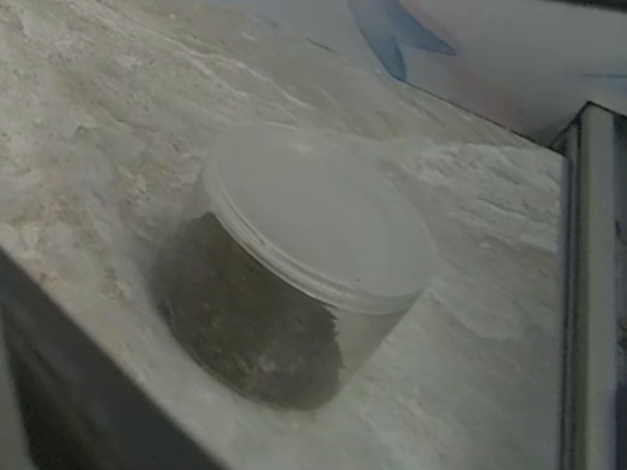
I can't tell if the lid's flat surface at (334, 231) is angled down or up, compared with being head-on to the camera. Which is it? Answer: Up.
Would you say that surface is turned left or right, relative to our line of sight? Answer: Right.
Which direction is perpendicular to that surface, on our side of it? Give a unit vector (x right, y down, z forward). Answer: [0.28, -0.63, -0.72]
